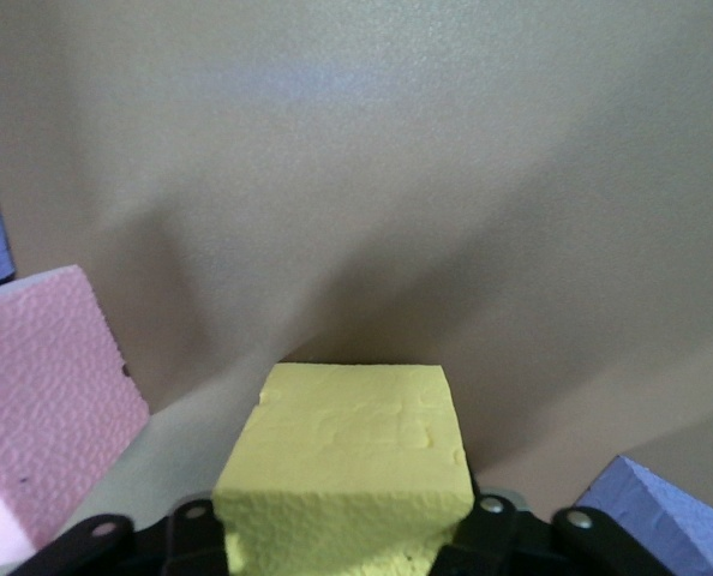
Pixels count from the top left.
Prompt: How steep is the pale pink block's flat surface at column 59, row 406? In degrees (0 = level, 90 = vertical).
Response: 89 deg

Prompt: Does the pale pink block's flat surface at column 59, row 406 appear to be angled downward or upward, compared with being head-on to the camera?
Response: up

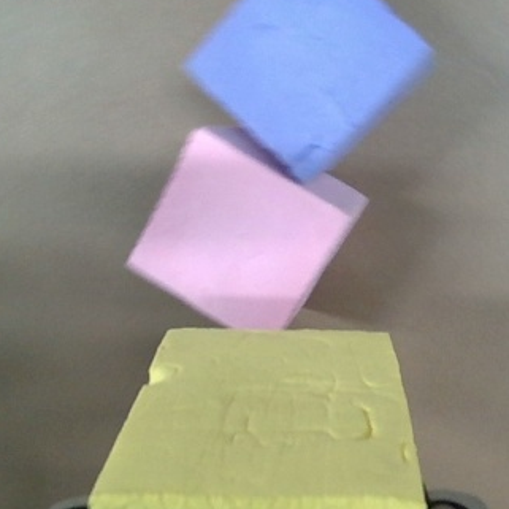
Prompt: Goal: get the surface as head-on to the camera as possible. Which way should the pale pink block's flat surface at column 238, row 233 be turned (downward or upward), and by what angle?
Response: turn it 10 deg up

